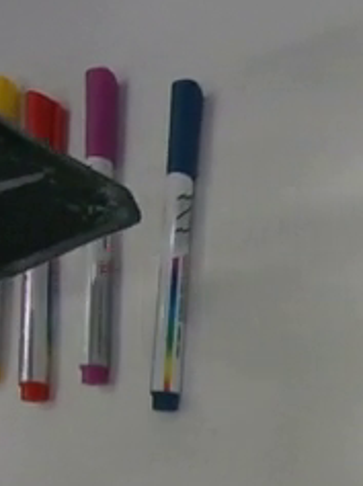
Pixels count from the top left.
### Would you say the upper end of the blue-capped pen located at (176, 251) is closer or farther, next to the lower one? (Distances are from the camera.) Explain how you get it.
Ends: upper (189, 80); lower (164, 411)
Axis, lower to upper (right, down, forward): x=0.11, y=-0.94, z=0.33
Result: Farther.

